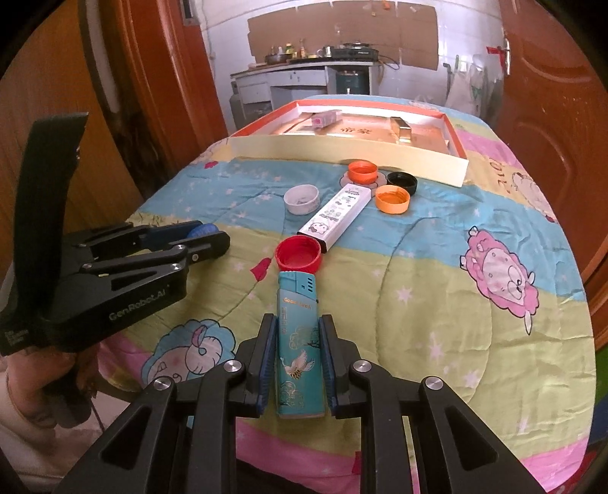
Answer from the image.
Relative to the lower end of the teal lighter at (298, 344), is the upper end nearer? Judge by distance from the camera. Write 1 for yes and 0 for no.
0

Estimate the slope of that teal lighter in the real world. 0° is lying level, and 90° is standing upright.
3°

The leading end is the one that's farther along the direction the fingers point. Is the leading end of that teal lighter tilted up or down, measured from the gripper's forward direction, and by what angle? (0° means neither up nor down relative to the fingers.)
Up by 37°

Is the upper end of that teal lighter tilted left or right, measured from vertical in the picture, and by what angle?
Left by 3°

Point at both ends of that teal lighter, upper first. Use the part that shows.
(294, 270) and (302, 417)

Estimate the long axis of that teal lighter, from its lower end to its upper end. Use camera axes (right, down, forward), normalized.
(-0.07, -0.75, 0.65)

